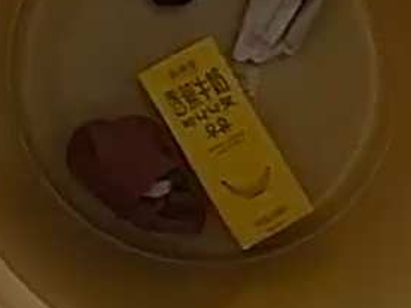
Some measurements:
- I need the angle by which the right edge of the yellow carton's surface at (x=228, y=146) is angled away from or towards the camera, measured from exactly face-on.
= away by 5°
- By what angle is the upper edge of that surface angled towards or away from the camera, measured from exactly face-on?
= towards by 1°
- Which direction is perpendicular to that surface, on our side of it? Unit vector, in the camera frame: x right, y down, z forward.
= (0.06, 0.02, -1.00)
